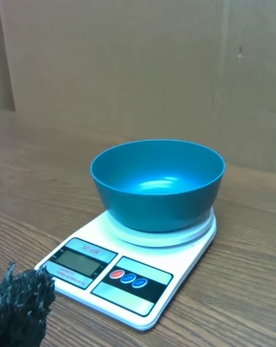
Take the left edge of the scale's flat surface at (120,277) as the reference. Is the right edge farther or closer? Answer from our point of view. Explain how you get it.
Normal (right, down, forward): [-0.10, -0.86, -0.51]
Result: Closer
